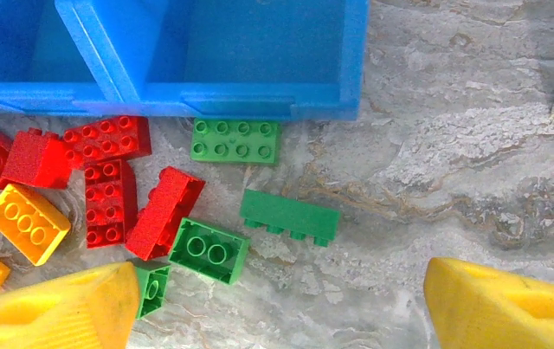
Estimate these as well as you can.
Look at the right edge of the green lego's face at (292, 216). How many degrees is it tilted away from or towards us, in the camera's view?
7 deg towards

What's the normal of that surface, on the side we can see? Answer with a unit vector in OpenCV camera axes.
x=-0.16, y=-0.12, z=-0.98

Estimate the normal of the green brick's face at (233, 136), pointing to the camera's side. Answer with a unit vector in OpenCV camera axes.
x=-0.15, y=-0.08, z=-0.99

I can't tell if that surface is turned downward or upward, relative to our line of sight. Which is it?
up

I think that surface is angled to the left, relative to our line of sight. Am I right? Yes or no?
yes

